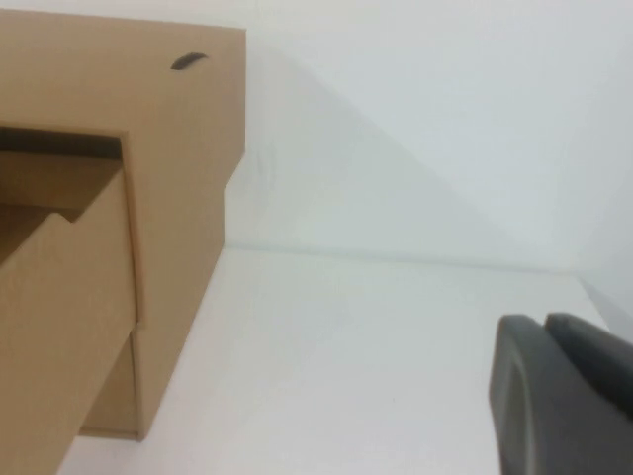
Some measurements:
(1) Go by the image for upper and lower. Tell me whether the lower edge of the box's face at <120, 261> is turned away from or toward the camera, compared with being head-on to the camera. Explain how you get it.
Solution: Normal (right, down, forward): [0.99, 0.16, -0.02]
Result: Away.
